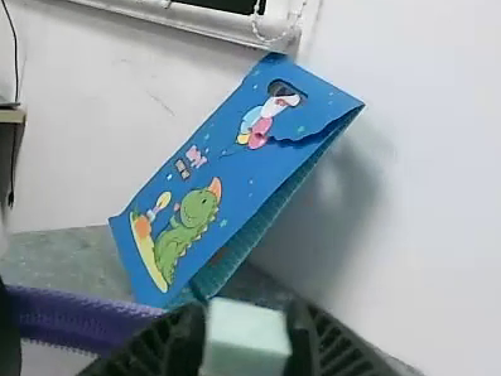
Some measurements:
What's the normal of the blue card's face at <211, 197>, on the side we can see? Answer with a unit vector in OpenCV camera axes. [-0.61, -0.45, -0.65]
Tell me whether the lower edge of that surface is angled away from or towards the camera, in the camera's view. towards
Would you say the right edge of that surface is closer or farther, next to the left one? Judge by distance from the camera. closer
